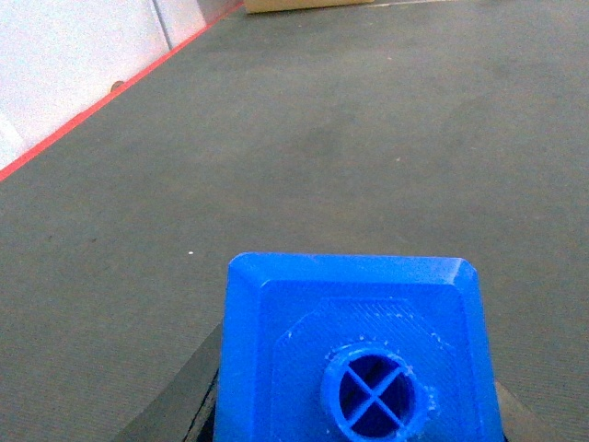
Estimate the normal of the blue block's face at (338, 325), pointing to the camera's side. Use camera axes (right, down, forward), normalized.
[0.01, -0.21, -0.98]
